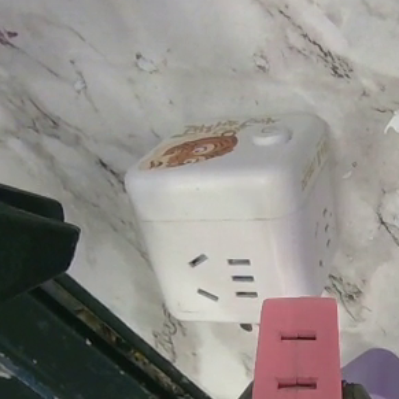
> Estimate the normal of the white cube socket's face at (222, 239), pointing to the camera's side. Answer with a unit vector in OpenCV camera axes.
x=-0.37, y=0.44, z=-0.82
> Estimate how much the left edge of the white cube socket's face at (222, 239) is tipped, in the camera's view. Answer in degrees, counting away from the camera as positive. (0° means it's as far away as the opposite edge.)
22
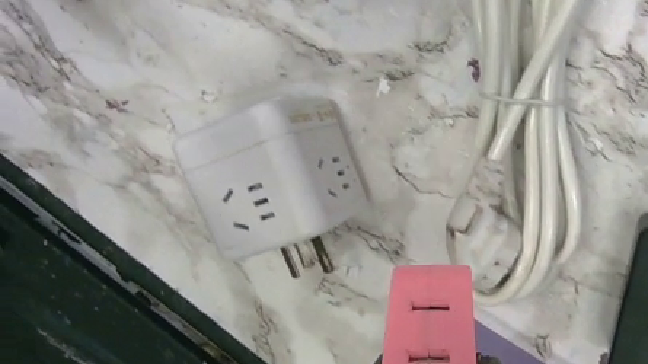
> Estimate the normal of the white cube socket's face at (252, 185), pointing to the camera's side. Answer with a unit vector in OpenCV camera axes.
x=-0.44, y=0.20, z=-0.88
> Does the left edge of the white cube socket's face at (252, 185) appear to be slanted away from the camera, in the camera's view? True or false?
true
